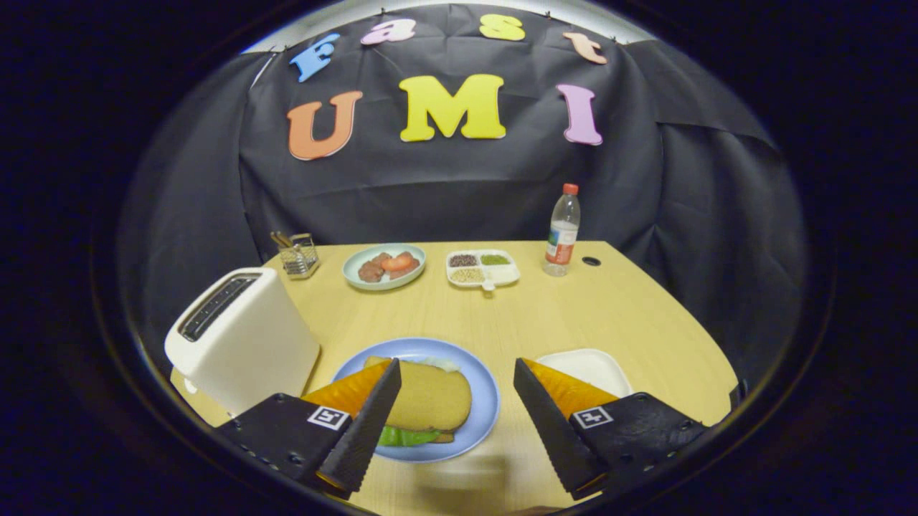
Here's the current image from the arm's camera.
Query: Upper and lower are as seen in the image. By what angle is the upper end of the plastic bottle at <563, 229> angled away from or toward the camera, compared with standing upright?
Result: 6 deg away from the camera.
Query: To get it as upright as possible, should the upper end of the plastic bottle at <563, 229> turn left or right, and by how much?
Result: 0 deg.
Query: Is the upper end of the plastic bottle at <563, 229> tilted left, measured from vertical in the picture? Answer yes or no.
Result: No.
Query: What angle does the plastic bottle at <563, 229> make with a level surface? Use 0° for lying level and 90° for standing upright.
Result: 84 deg.
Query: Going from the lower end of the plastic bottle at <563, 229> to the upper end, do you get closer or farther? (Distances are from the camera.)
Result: Closer.
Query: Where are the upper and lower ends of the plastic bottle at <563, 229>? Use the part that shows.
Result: <570, 183> and <553, 275>
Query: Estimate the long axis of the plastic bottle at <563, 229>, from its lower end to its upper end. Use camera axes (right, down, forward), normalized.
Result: x=0.04, y=-0.92, z=-0.38
